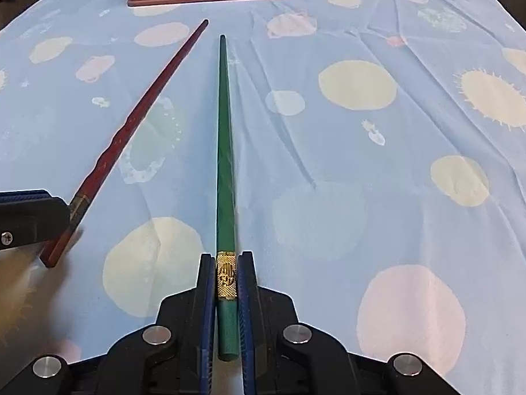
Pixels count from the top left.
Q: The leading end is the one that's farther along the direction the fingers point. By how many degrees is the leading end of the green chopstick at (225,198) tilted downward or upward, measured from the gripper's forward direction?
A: Up by 29°.
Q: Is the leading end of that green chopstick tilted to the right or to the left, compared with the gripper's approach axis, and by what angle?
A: Left by 1°.
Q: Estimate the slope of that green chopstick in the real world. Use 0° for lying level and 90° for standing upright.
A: 5°.
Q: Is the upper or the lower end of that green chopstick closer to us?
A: Lower.
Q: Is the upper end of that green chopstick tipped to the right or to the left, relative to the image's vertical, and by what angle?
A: Left by 1°.
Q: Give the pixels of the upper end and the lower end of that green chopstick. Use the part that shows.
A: (222,35) and (227,360)
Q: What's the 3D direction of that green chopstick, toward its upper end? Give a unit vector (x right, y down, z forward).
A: (-0.09, -0.73, 0.67)
